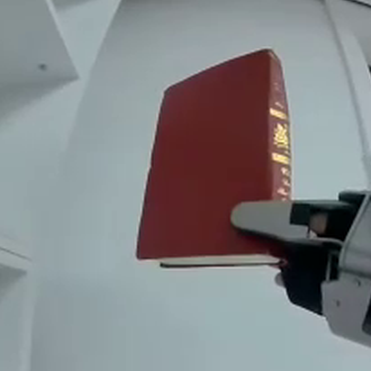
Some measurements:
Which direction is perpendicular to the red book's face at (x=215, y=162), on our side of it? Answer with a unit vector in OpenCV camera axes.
(-0.48, -0.43, -0.76)

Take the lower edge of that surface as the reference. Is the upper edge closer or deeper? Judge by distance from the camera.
Deeper.

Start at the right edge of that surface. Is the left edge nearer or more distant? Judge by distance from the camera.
More distant.

